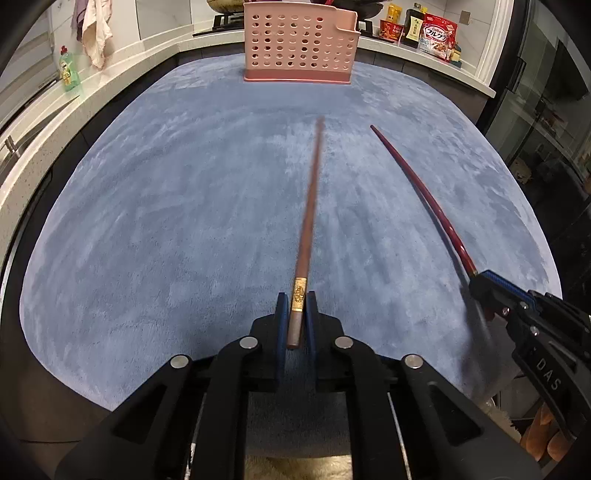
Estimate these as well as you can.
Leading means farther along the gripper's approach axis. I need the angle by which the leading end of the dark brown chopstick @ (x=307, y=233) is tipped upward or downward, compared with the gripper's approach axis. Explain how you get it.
Ends: upper (x=320, y=116); lower (x=292, y=349)
Axis, lower to upper (right, down, forward): [0.13, -0.84, 0.53]
Fingers: [-0.01, -0.27, 0.96]
Result: 42 degrees up
